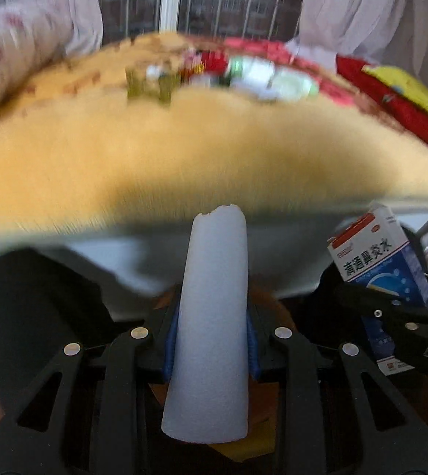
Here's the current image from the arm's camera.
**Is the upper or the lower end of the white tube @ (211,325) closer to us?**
lower

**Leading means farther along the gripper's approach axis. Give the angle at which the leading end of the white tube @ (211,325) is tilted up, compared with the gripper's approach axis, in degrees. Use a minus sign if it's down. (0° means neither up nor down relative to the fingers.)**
35

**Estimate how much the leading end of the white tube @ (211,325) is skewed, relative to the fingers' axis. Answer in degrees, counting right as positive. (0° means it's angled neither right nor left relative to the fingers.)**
3

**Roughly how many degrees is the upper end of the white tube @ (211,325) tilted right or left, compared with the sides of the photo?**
3 degrees right

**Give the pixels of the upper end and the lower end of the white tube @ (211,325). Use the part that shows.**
(217,204) and (206,443)

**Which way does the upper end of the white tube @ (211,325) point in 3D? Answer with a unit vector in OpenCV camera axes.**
(0.04, -0.76, 0.65)

